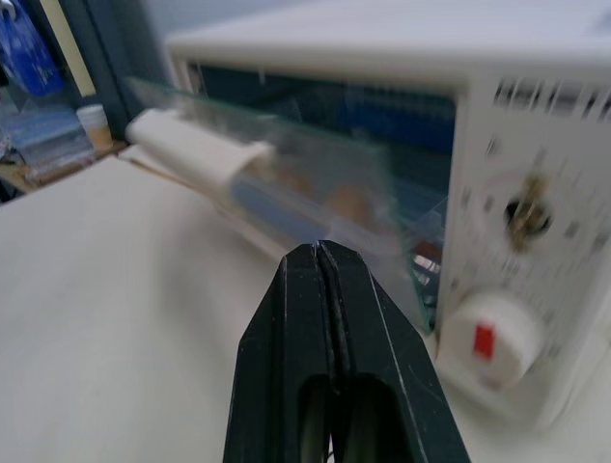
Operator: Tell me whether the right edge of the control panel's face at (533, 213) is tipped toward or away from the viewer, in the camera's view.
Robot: toward
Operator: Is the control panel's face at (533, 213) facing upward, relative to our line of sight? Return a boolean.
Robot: false
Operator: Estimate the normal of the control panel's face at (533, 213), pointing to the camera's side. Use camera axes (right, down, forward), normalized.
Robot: (-0.78, 0.42, -0.46)
